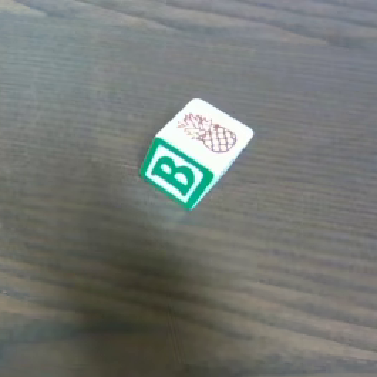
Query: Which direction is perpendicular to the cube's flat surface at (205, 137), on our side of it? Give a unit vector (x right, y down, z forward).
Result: (0.31, -0.55, -0.78)
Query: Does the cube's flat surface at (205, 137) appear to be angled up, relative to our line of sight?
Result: Yep.
